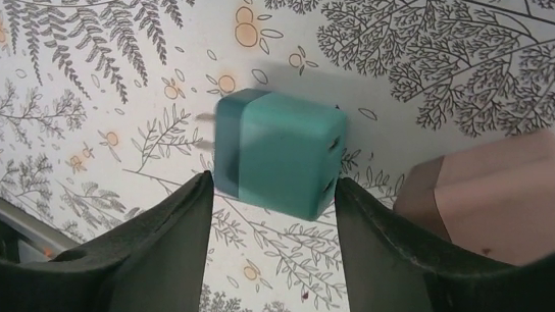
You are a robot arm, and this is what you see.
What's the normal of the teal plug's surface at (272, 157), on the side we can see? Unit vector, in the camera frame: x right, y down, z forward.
(-0.43, 0.33, -0.84)
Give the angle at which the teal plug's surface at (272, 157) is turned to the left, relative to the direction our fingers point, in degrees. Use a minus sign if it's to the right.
28
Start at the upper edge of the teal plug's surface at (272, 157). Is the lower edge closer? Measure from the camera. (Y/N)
N
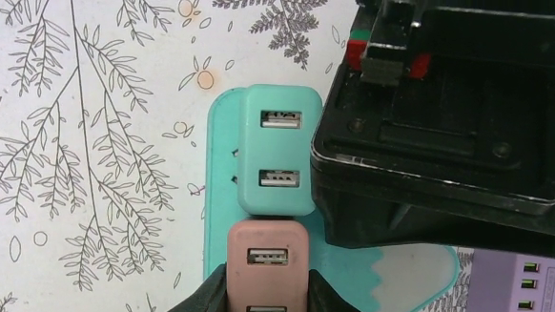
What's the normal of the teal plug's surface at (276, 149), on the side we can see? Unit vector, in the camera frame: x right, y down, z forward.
(0.05, -0.19, -0.98)
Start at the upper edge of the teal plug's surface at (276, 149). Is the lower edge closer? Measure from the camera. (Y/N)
Y
